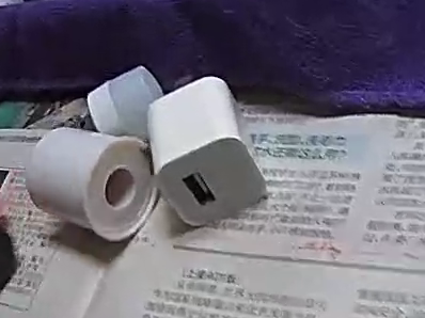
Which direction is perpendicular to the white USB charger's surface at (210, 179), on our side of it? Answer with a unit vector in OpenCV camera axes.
(0.14, 0.61, -0.78)
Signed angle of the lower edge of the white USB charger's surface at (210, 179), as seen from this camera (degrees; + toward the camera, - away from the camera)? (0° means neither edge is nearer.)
-40
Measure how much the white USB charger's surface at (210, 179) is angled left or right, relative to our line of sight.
11° right.
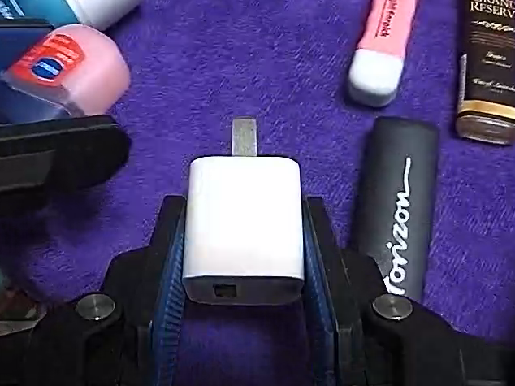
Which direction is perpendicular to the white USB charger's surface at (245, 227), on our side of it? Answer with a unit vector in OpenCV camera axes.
(0.00, -0.43, -0.90)
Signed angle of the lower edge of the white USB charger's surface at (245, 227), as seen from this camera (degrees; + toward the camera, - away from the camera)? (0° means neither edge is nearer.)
21
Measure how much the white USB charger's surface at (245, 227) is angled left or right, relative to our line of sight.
1° left.
